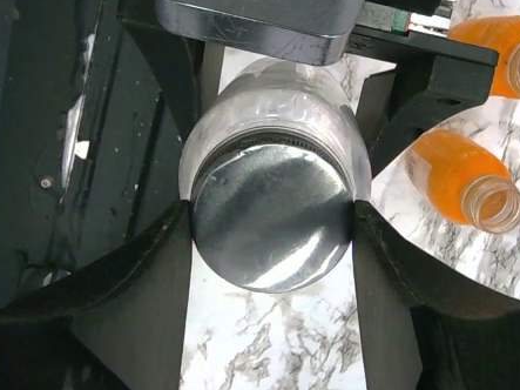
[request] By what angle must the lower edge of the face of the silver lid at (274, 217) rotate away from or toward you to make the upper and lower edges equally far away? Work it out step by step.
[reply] Normal (right, down, forward): [-0.04, 0.30, -0.95]
Result: turn it 20 degrees toward me
